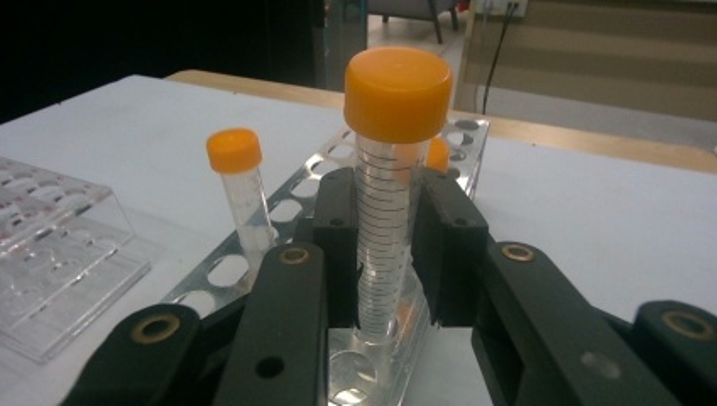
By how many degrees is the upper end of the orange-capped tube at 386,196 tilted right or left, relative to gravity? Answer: right by 1°
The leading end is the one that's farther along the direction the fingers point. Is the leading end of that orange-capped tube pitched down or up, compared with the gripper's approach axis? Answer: down
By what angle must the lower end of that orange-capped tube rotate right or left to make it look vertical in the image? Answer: turn it right by 4°
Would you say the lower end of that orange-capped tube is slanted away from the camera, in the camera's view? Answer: yes
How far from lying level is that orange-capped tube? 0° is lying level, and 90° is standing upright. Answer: 83°
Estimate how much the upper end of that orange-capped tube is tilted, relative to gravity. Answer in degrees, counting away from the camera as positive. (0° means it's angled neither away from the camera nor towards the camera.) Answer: -7
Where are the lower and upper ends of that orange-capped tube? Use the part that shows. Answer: 375,342 and 397,47
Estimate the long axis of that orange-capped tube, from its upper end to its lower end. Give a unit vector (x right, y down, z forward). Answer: x=0.00, y=0.70, z=0.71
